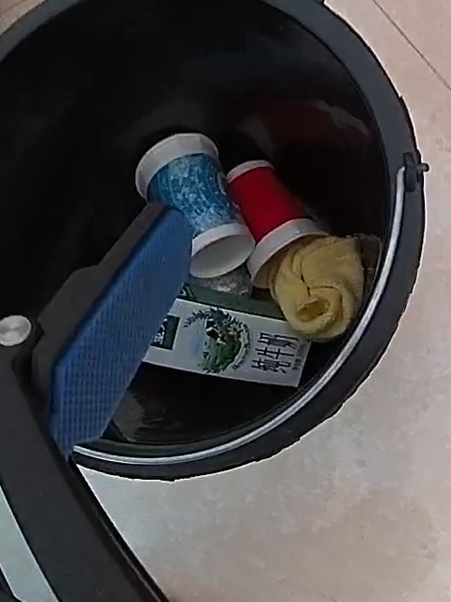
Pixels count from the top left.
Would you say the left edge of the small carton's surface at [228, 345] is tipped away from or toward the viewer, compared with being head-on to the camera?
Toward.
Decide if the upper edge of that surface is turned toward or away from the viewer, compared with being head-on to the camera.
Toward.
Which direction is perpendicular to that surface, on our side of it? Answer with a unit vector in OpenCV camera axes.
x=0.19, y=0.39, z=-0.90
